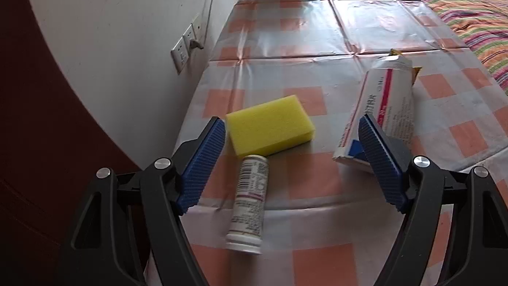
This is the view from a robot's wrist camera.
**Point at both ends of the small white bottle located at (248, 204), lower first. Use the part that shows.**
(242, 252) and (254, 154)

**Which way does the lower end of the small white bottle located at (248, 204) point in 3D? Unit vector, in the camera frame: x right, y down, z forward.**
(-0.14, 0.85, -0.52)

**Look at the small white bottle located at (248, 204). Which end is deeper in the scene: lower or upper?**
upper

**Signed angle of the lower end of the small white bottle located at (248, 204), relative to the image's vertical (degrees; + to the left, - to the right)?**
7

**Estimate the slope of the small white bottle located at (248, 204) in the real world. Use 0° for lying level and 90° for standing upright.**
1 degree

